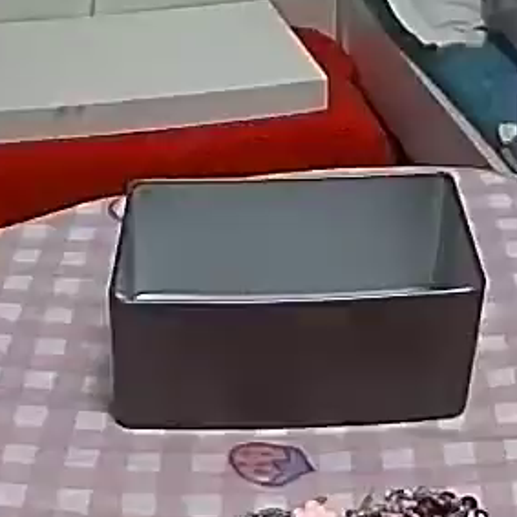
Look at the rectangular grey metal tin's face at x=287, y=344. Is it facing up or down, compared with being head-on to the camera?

down

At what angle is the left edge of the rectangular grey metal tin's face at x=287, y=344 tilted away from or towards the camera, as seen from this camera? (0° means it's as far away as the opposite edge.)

towards by 3 deg

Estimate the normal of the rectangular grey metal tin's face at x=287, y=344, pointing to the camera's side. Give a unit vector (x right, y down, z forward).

(0.02, 0.56, -0.83)

